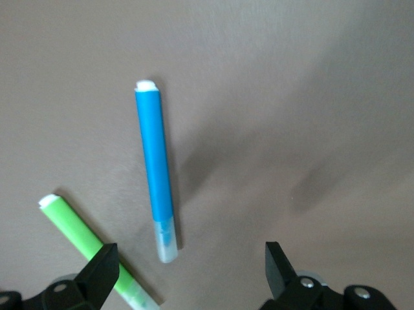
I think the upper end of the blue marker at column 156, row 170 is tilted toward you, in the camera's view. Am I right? Yes
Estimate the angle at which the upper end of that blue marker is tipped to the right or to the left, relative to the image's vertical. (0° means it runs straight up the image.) Left by 7°
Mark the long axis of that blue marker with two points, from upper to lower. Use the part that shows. column 146, row 80 and column 168, row 262
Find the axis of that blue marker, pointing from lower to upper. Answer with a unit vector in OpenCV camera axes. [-0.06, -0.96, -0.26]
